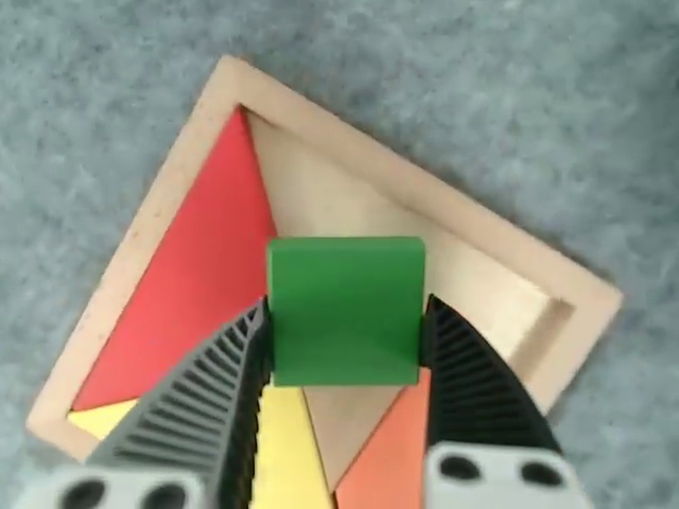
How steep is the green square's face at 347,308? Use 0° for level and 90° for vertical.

8 deg.

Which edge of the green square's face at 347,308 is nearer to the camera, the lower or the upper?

The upper edge.

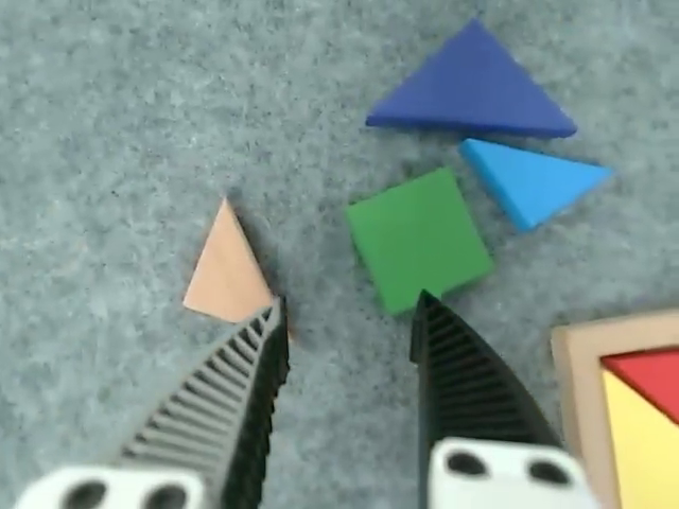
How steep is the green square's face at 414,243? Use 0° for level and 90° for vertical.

1 deg.

